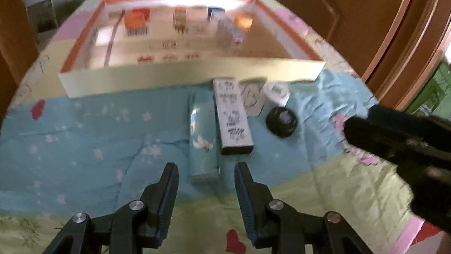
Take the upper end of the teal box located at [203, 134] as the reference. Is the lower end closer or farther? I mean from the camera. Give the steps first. Ends: lower [204, 182]; upper [202, 85]
Axis, upper to lower (right, down, forward): (0.09, 0.76, -0.64)
Result: closer
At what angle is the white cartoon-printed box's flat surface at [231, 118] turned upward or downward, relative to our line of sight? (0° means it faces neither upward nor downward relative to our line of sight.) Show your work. Normal (right, down, forward): (0.17, -0.57, -0.80)
Result: 38 degrees up
